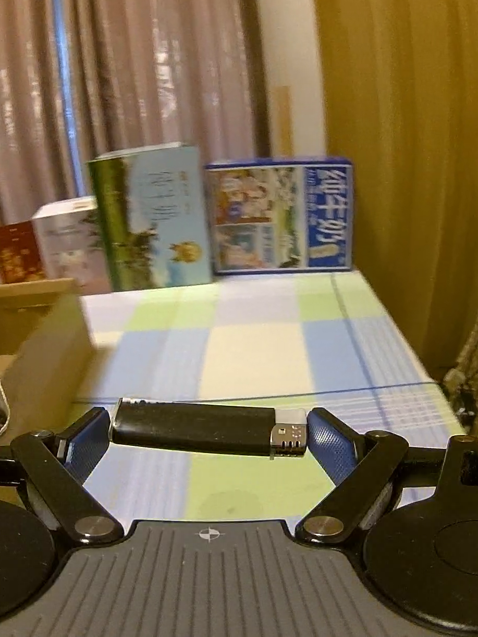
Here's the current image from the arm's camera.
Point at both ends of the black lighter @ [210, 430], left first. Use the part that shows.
[113, 419] and [307, 436]
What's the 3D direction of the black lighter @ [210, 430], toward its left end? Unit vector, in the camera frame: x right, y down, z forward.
[-1.00, -0.05, 0.05]
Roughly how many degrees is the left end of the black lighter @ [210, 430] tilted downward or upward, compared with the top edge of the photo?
5° up
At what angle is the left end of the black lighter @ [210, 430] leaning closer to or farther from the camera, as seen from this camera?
6° farther
